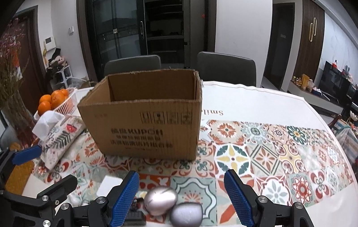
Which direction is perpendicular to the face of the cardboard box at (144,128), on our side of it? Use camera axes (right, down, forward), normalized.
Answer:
x=-0.06, y=0.60, z=-0.80
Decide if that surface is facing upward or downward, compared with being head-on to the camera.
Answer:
Downward
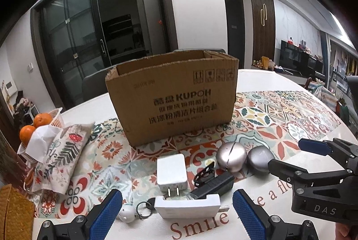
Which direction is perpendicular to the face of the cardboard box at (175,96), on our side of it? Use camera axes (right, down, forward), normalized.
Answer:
x=0.28, y=0.54, z=-0.79
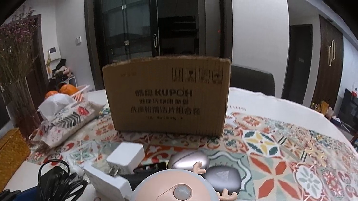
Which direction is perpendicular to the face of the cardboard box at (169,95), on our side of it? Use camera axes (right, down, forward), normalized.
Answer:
x=-0.13, y=0.35, z=-0.93
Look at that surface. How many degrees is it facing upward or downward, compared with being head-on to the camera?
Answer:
Downward by 19 degrees
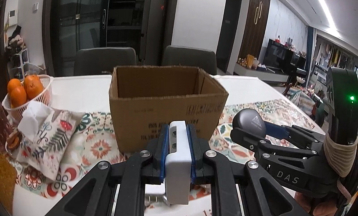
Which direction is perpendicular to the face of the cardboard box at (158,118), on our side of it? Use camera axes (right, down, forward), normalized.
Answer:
x=0.31, y=0.60, z=-0.74
